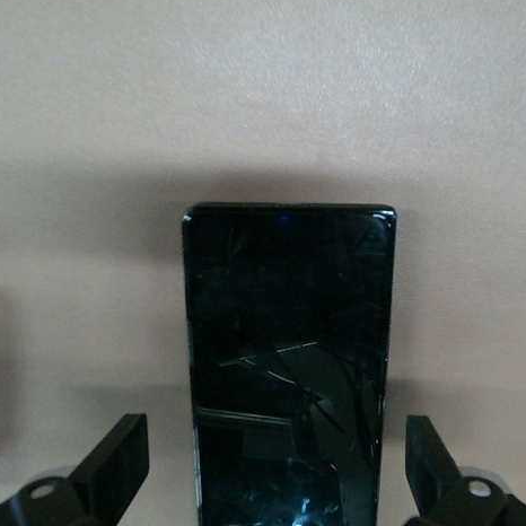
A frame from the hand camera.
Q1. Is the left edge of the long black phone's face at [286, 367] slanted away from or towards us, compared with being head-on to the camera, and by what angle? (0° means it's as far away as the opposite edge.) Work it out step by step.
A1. Normal (right, down, forward): [-0.07, 0.23, -0.97]
Result: 1 deg away.

